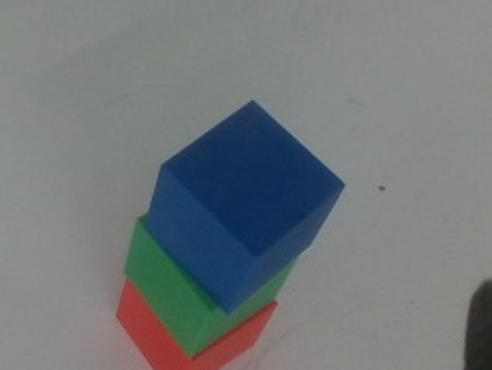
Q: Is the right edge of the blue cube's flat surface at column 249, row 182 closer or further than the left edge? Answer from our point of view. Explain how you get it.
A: Normal (right, down, forward): [0.18, -0.48, -0.86]
Result: Further.
